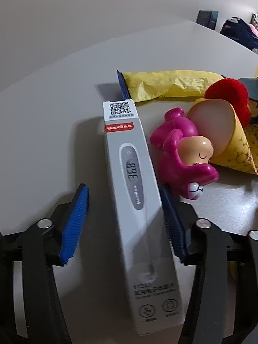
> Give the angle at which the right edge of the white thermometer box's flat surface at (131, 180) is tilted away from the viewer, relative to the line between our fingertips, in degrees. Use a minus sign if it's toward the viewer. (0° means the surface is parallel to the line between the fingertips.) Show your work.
Normal (right, down, forward): x=-0.02, y=-0.44, z=-0.90
Line between the fingertips: x=1.00, y=0.00, z=0.03
Result: -3
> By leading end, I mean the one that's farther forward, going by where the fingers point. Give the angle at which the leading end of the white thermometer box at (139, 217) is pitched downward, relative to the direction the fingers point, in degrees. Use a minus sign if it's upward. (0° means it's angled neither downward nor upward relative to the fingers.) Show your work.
Ends: upper (118, 99); lower (160, 332)
Axis, lower to upper (right, down, forward): x=-0.15, y=-0.87, z=0.46
Fingers: x=-0.03, y=-0.39, z=0.92
Result: -39
